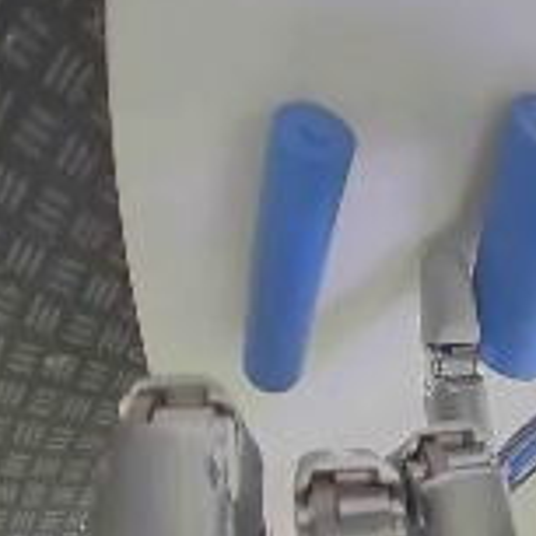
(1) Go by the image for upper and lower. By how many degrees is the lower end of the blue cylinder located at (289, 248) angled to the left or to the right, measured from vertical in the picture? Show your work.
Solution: Ends: lower (266, 390); upper (322, 107)
Result: 11° to the left
